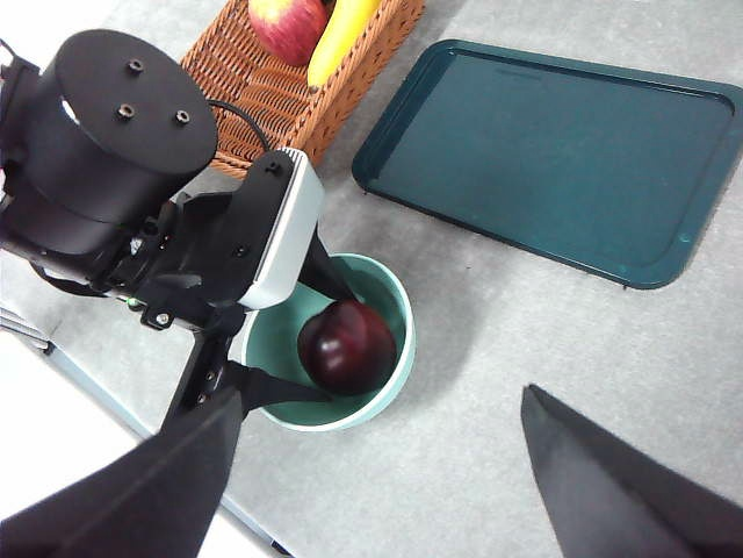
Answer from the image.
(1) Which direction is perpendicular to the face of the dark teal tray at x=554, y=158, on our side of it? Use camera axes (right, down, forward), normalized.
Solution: [-0.37, -0.42, -0.83]
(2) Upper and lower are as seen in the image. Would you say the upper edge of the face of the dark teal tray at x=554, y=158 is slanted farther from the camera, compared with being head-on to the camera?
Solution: yep
